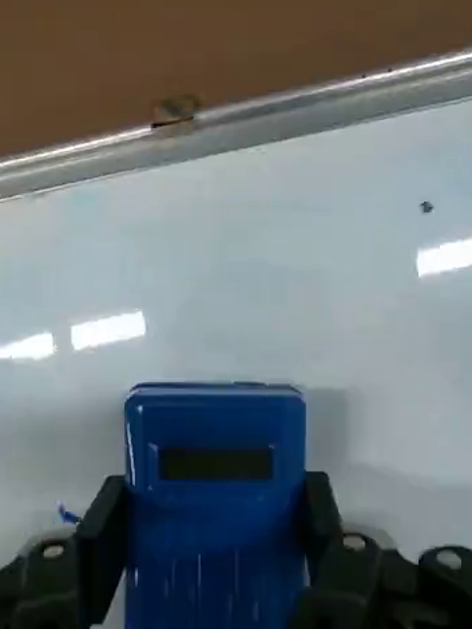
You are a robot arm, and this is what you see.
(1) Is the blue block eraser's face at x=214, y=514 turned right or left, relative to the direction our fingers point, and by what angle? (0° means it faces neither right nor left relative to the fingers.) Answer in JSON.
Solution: {"direction": "right", "degrees": 2}
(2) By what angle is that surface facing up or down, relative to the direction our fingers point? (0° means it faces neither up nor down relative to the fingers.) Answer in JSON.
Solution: {"direction": "up", "degrees": 9}
